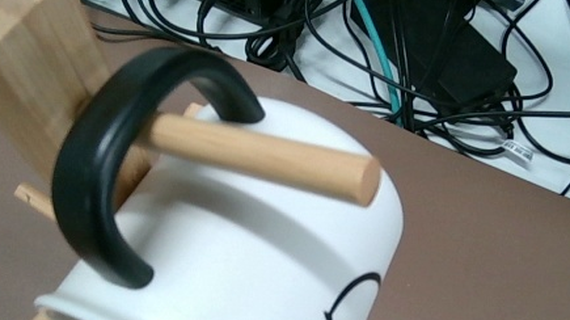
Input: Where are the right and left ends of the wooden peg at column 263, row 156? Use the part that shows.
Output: column 379, row 185 and column 140, row 125
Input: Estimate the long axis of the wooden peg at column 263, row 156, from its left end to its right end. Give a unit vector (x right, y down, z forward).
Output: (0.80, 0.20, -0.57)
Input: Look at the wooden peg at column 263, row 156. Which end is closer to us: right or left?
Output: Right.
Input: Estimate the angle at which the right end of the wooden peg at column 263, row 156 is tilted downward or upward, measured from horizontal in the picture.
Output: 14° down.
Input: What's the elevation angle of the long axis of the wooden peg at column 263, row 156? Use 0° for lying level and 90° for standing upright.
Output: 23°.
